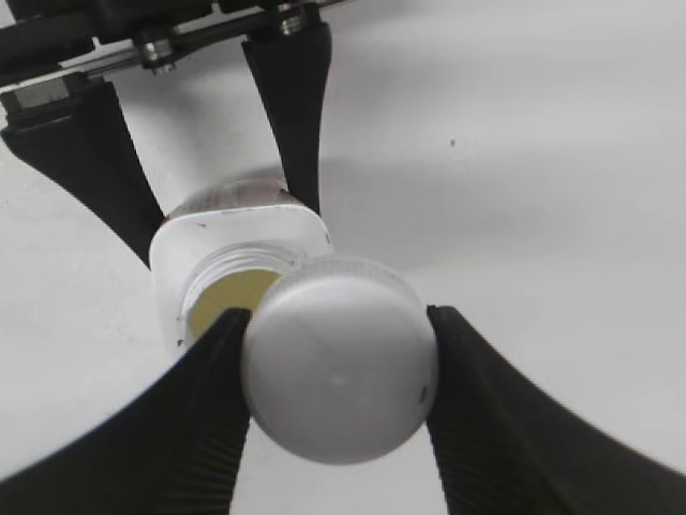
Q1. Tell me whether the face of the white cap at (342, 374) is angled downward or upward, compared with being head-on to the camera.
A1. down

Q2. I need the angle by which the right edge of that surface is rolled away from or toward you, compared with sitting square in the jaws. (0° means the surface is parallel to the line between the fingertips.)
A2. 0°

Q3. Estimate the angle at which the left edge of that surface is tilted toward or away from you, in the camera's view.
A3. 2° toward

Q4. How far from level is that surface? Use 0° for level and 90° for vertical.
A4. 9°

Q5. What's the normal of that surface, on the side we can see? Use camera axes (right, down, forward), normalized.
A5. [0.03, 0.22, -0.97]

